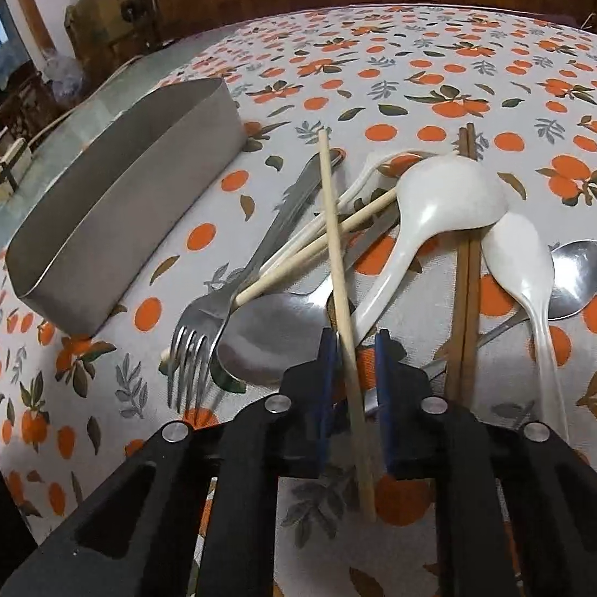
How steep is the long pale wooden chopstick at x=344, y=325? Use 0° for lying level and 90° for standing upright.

5 degrees

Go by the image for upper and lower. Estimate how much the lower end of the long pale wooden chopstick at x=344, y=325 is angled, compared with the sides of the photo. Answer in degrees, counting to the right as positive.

7

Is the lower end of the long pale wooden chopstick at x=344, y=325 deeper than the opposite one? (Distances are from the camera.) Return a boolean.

False

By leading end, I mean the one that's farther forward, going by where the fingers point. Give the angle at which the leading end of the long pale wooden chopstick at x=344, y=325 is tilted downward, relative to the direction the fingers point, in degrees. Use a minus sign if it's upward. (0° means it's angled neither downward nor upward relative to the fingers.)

-43

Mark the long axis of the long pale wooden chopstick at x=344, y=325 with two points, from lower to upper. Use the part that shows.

x=372, y=521 and x=321, y=127

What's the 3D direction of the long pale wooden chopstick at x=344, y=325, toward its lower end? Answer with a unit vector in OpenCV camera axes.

(0.05, 0.90, -0.44)

